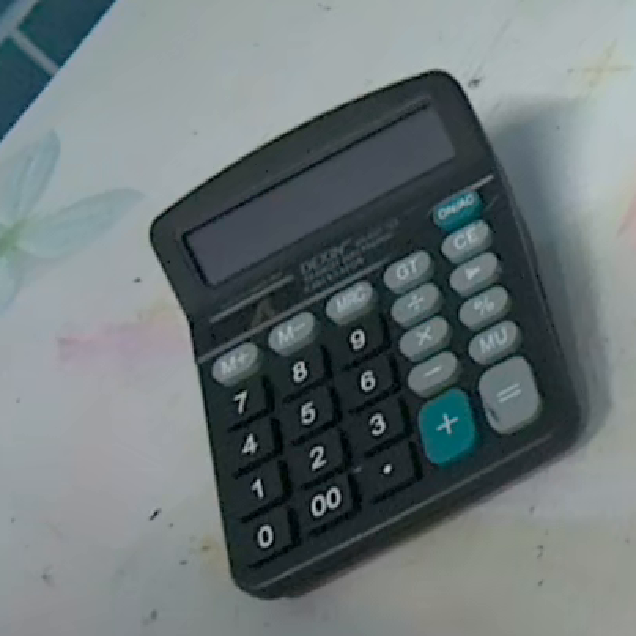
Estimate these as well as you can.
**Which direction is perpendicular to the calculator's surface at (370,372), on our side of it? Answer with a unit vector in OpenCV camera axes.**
[-0.62, -0.51, -0.59]

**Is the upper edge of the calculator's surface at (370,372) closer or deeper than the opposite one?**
deeper

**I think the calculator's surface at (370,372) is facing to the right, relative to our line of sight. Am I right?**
nope

